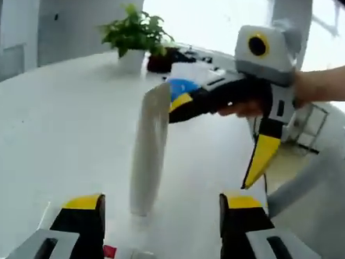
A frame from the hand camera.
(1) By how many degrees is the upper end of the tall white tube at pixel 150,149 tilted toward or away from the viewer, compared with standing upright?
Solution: 2° away from the viewer
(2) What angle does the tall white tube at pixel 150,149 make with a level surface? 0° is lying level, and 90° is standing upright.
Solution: 88°
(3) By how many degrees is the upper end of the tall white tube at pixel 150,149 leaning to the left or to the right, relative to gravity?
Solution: 0°
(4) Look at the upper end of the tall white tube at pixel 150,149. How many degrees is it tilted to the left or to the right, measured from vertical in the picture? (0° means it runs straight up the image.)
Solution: 9° to the right
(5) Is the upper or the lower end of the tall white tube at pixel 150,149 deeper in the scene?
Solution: the lower end
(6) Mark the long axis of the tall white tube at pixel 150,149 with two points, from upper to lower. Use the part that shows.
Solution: 161,82 and 139,215
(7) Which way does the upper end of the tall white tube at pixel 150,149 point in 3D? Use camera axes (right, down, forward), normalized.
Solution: [0.20, -0.85, -0.50]
